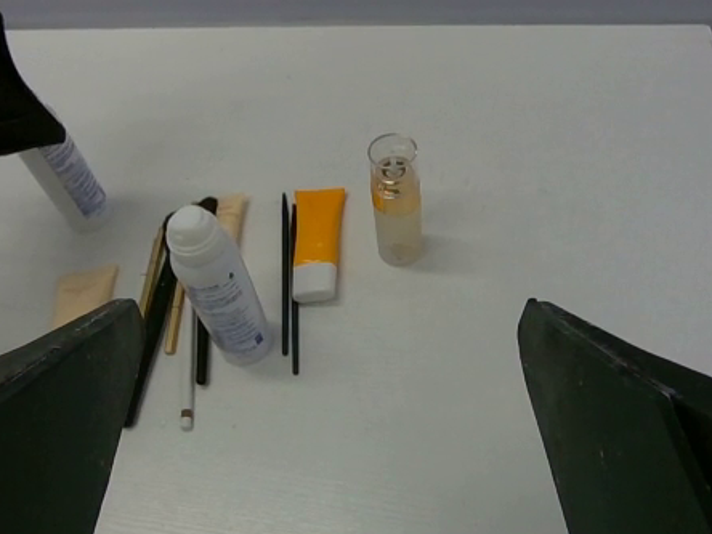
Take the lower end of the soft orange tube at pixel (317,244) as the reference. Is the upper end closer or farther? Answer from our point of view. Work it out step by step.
Ends: upper (320,186); lower (315,303)
Axis, lower to upper (right, down, forward): x=0.00, y=-0.78, z=0.63
Result: farther
